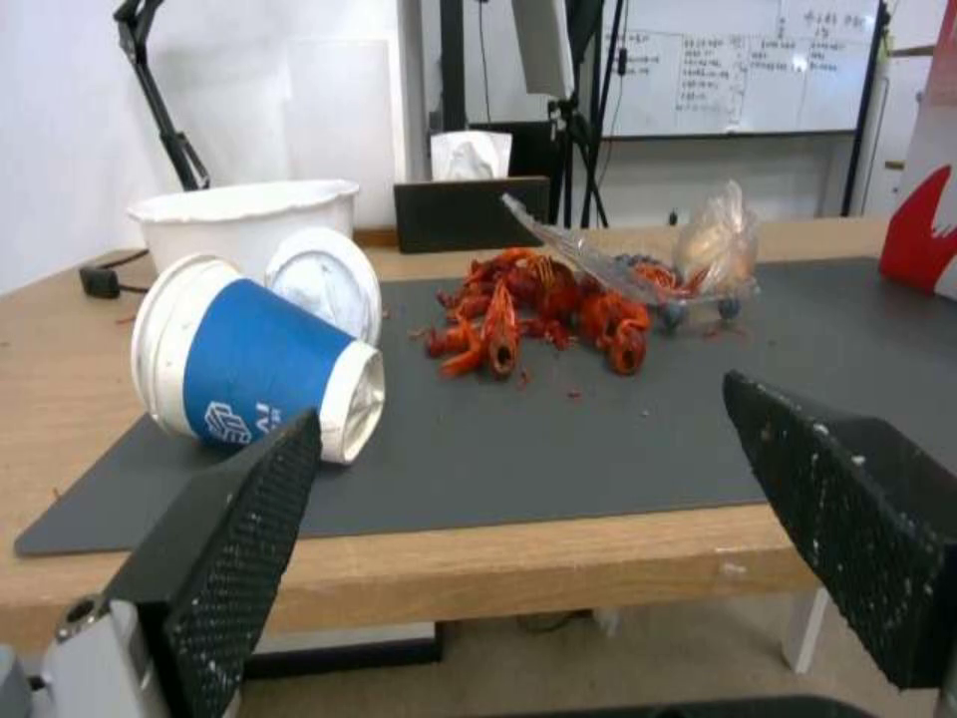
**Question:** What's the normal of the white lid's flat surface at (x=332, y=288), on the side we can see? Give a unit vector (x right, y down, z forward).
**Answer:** [0.20, 0.05, -0.98]

